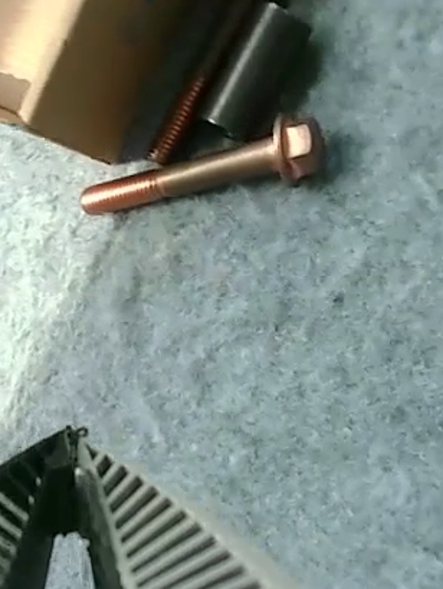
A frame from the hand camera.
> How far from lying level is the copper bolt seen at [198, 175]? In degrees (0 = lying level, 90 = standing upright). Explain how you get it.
Ends: left [81, 205]; right [323, 142]
Axis, right to left (right, down, forward): (-0.90, 0.12, 0.41)
Up: (-0.32, -0.04, -0.95)
Result: 6 degrees.
